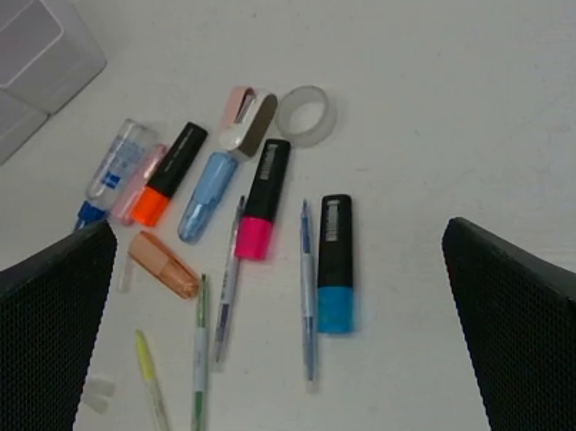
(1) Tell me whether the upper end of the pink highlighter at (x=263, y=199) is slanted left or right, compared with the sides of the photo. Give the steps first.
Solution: Ends: upper (x=279, y=139); lower (x=247, y=260)
Result: Right
